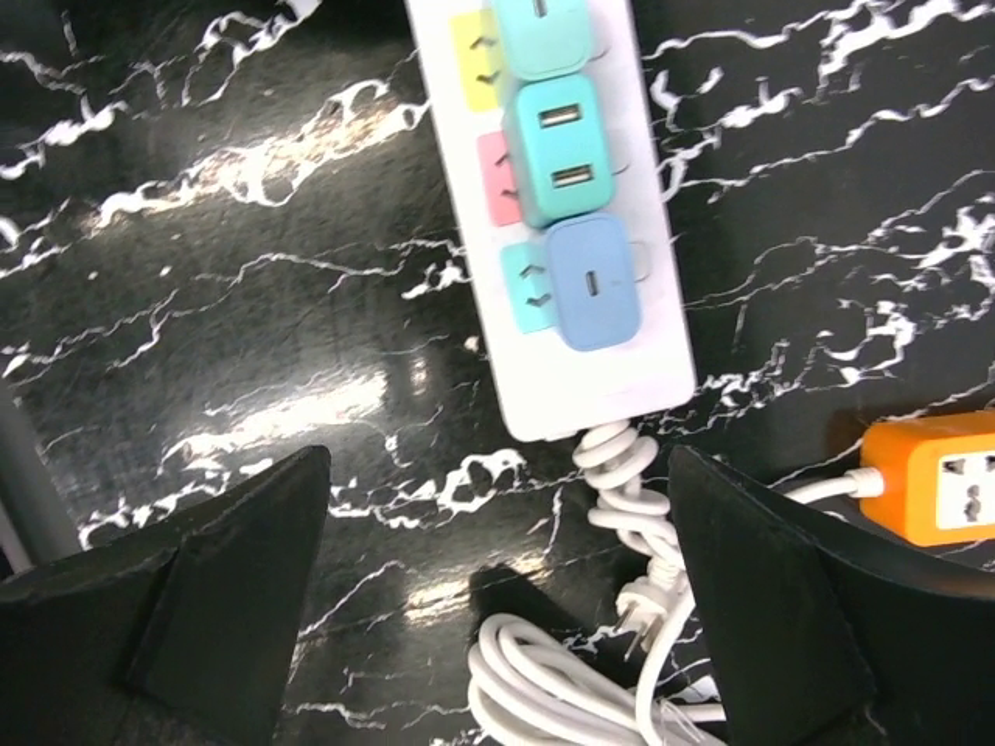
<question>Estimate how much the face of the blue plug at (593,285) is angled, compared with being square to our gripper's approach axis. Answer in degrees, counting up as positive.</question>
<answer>37</answer>
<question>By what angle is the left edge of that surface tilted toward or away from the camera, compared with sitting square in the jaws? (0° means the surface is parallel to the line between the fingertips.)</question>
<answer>3 degrees toward the camera</answer>
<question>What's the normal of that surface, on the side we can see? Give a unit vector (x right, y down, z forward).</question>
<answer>[0.04, 0.20, -0.98]</answer>
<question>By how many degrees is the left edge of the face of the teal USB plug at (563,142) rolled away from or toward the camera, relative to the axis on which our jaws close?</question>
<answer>3 degrees toward the camera</answer>
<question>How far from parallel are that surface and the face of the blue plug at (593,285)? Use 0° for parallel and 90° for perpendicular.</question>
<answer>3 degrees</answer>
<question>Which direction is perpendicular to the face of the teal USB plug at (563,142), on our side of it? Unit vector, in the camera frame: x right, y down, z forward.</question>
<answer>[0.05, 0.15, -0.99]</answer>
